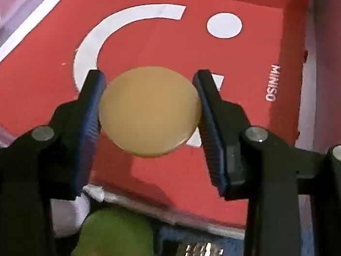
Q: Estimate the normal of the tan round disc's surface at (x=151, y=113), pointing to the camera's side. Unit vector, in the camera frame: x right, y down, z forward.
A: x=0.02, y=-0.37, z=-0.93
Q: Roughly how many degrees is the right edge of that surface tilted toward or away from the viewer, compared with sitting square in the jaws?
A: Toward the viewer by 3°
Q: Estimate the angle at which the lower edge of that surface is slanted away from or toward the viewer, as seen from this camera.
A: Toward the viewer by 24°
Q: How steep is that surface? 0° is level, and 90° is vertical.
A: 6°
